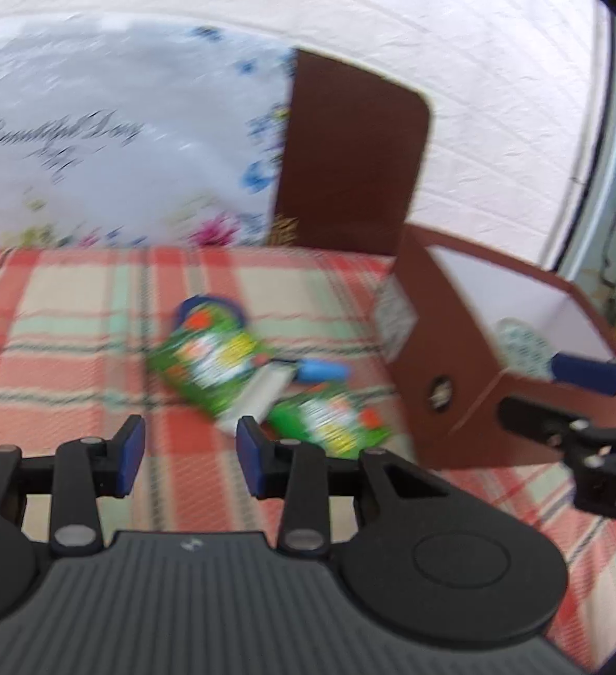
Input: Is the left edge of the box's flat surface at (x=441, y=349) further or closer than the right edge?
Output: further
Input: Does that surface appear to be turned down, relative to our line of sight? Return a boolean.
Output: false
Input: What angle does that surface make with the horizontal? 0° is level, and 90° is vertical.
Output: 88 degrees
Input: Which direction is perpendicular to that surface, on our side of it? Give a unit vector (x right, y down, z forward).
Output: x=-0.95, y=-0.13, z=-0.28
